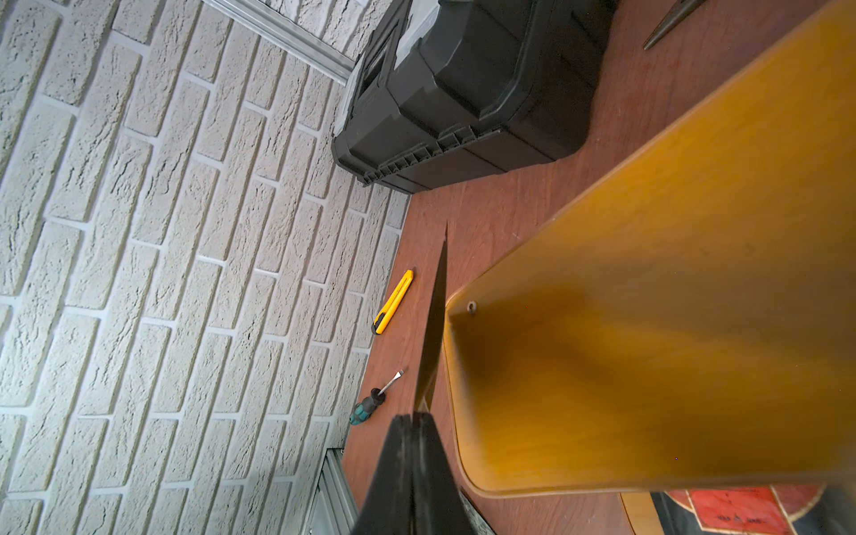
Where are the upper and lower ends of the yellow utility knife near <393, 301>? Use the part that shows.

<412, 270> and <374, 333>

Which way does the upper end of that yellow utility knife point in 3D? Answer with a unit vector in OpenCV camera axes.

(0.52, -0.77, -0.37)

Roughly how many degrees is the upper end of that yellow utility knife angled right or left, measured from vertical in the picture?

31 degrees right

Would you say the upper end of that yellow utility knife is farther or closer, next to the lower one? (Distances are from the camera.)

Closer

